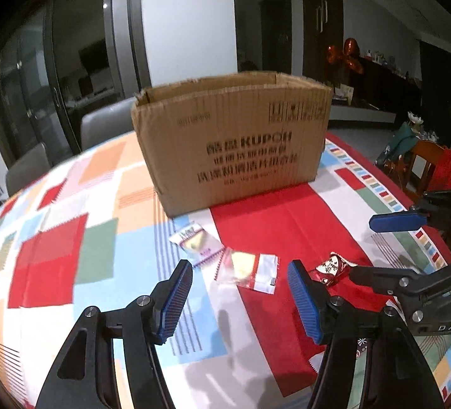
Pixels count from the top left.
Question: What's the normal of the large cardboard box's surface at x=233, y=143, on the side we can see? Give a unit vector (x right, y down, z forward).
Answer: [0.28, 0.67, -0.69]

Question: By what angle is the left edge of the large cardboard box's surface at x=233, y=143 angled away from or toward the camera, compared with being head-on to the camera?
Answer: 19 deg toward

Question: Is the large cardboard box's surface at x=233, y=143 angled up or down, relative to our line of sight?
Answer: Down

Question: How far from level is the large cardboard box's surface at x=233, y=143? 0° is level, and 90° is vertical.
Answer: 88 deg

